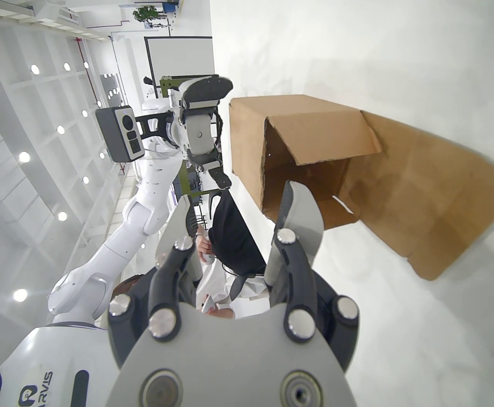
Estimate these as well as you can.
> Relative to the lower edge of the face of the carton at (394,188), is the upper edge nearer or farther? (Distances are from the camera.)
nearer
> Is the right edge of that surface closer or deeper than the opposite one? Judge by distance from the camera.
closer
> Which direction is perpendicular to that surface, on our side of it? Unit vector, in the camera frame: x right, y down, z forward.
x=-0.94, y=0.23, z=-0.26
